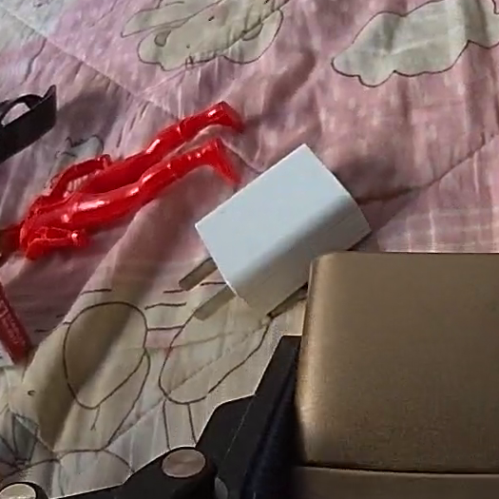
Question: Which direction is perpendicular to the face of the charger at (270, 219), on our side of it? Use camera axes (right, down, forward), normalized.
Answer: [-0.42, -0.45, -0.78]

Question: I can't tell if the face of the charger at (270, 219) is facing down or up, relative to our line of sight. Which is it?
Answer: Up

